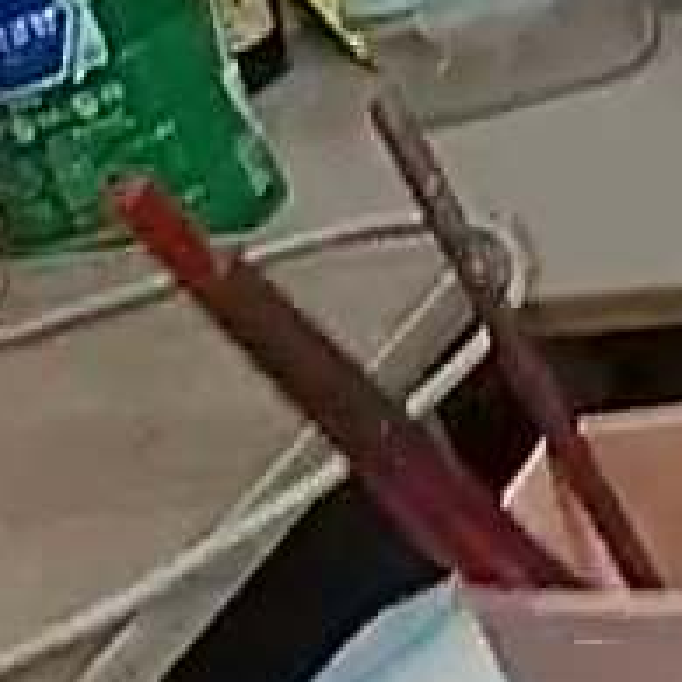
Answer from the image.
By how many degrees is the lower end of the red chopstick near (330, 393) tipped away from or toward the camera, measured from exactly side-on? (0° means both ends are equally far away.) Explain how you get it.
Ends: lower (542, 605); upper (123, 177)
Axis, upper to lower (right, down, forward): x=0.60, y=0.63, z=0.50
Result: 31 degrees away
